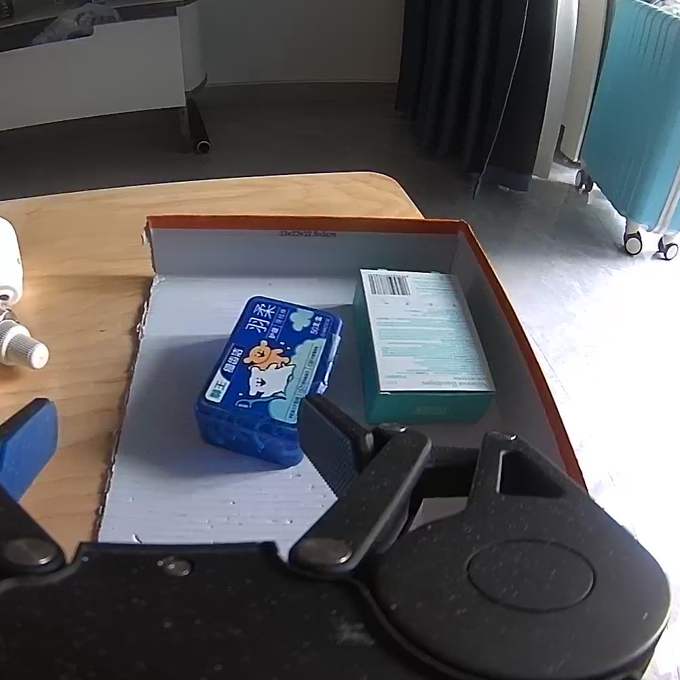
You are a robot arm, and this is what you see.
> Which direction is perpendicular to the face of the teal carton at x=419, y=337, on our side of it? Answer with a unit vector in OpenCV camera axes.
[0.14, -0.68, -0.72]
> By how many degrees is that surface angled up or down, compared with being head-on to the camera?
Up by 45 degrees
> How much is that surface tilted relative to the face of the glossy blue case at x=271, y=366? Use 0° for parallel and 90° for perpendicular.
1 degree
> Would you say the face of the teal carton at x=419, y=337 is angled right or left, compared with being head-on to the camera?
Right
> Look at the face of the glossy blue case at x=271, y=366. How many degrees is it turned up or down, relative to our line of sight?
Up by 40 degrees
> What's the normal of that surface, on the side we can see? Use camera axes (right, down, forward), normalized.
[0.11, -0.68, -0.73]
